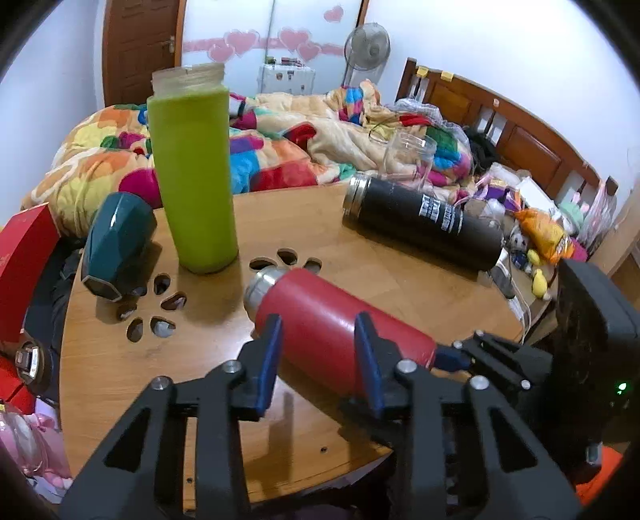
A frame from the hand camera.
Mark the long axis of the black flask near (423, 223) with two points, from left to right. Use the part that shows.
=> (346, 192) and (498, 260)
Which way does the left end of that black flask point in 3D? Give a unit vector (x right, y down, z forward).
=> (-0.92, -0.37, 0.12)
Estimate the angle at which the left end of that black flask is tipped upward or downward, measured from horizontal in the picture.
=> 24° up
